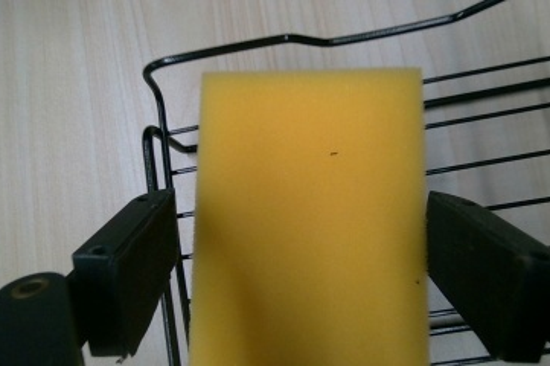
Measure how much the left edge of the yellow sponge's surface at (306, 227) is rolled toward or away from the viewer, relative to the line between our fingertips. 5° away from the viewer
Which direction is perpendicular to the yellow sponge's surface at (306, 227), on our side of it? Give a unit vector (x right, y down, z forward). x=-0.05, y=-0.11, z=-0.99
